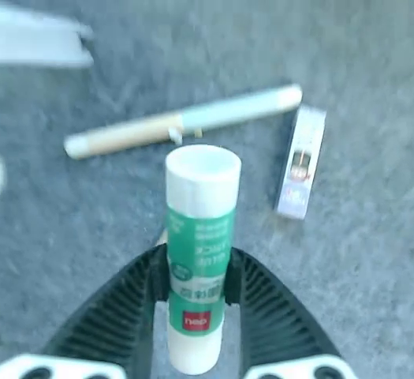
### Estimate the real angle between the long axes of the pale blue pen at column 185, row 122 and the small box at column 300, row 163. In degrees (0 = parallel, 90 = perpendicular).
64 degrees

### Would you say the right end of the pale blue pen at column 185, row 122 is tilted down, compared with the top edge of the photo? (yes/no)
no

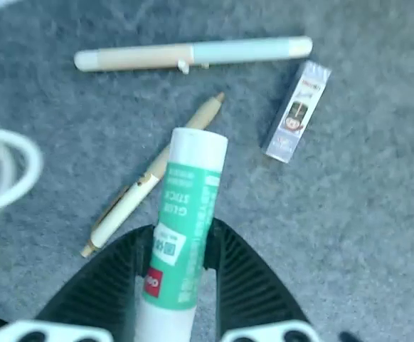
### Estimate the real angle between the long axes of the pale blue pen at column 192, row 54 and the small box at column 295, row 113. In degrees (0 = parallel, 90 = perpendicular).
64 degrees

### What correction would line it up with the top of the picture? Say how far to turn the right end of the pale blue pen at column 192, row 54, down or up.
turn it 4 degrees down

